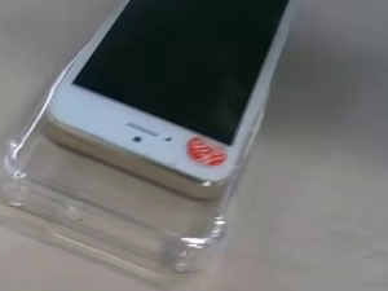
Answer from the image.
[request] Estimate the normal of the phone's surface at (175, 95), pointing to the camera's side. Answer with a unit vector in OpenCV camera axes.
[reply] (0.26, -0.70, -0.66)
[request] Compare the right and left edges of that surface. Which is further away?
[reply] the right edge
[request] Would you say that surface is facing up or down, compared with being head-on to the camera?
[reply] up
